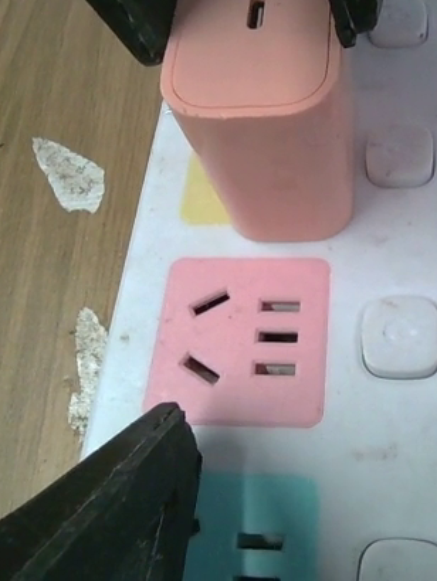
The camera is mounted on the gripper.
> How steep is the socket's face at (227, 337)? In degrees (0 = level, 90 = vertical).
0°
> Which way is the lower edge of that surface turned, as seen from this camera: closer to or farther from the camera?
closer to the camera
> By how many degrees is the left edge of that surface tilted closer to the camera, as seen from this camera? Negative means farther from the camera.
-16
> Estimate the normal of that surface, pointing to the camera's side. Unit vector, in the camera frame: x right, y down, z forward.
x=-0.27, y=-0.37, z=-0.89
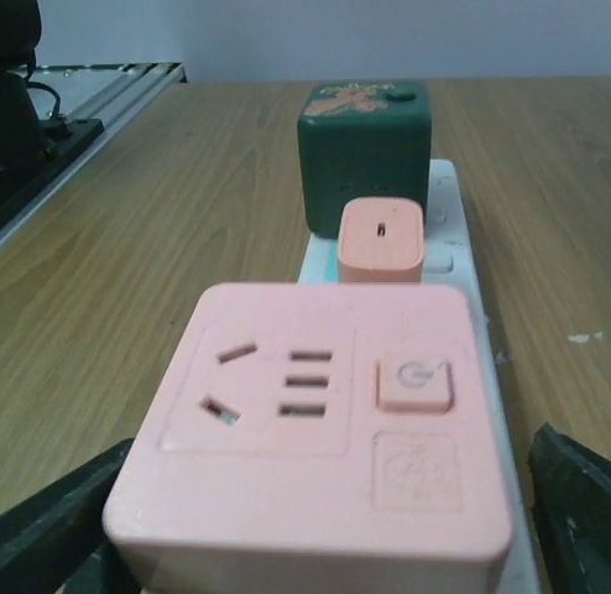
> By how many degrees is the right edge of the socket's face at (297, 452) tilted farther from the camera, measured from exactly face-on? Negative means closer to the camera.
-7
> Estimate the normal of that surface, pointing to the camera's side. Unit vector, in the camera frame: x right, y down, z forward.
x=-0.08, y=-0.77, z=-0.63
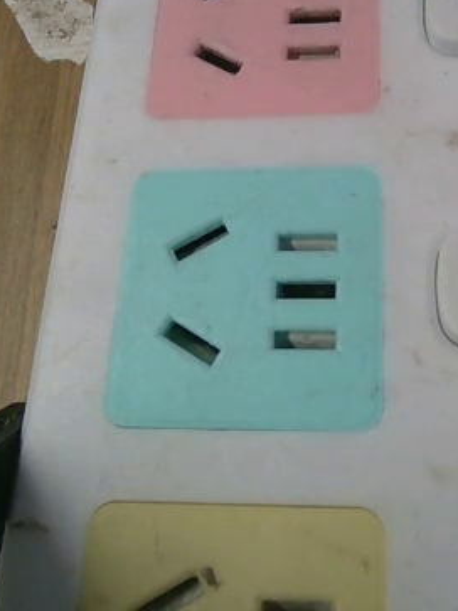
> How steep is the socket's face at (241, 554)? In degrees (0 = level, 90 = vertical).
4°
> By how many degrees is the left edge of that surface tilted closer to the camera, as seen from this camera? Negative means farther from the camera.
-12
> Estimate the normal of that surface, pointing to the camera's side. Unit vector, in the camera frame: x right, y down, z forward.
x=-0.22, y=-0.17, z=-0.96
